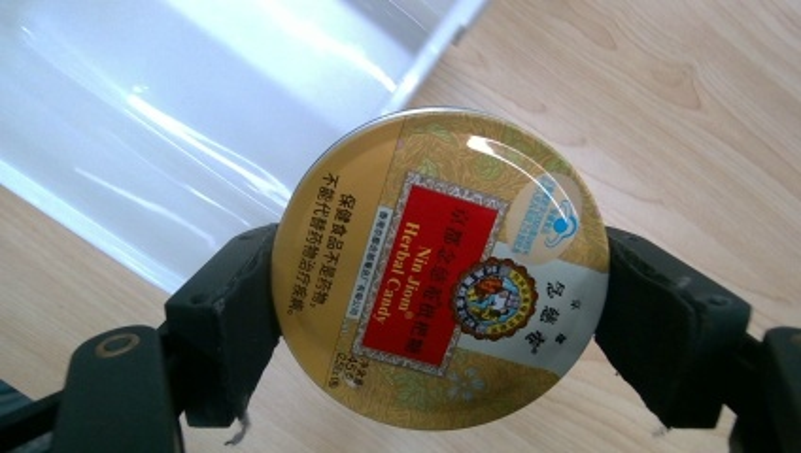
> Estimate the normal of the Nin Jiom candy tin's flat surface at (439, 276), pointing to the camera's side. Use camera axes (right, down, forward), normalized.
(0.00, 0.20, -0.98)
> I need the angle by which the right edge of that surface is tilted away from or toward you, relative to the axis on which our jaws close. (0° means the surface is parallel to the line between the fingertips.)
0°
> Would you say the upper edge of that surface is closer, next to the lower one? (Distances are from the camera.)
yes
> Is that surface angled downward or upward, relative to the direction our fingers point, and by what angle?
7° up
